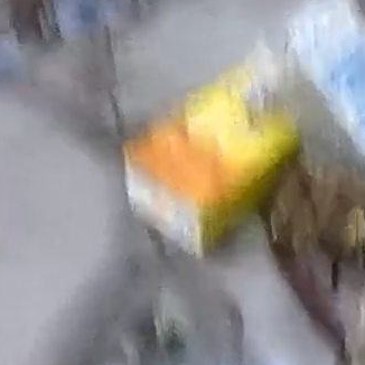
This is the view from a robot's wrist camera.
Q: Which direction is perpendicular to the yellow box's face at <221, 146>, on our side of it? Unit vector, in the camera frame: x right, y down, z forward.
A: (-0.02, -0.67, -0.74)
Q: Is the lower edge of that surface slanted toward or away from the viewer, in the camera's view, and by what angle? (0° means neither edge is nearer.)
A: 45 degrees toward the viewer
